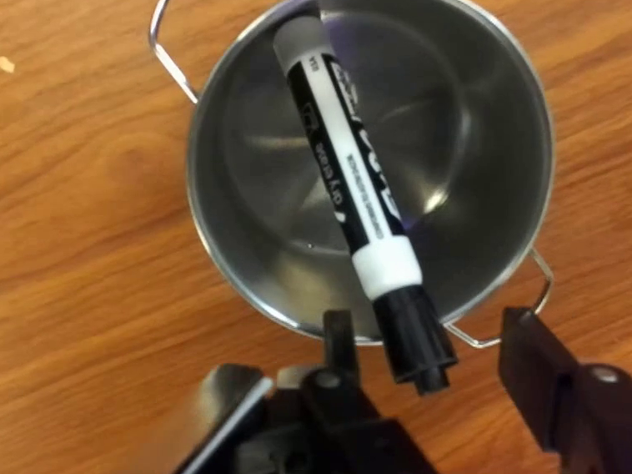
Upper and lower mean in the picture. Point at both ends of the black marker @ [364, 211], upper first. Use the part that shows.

[289, 19] and [435, 392]

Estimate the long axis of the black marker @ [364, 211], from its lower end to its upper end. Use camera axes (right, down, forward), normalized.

x=-0.32, y=-0.89, z=0.33

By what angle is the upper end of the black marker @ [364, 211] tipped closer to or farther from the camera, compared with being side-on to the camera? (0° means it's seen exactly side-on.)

22 degrees farther

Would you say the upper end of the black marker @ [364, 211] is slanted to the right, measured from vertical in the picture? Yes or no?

No

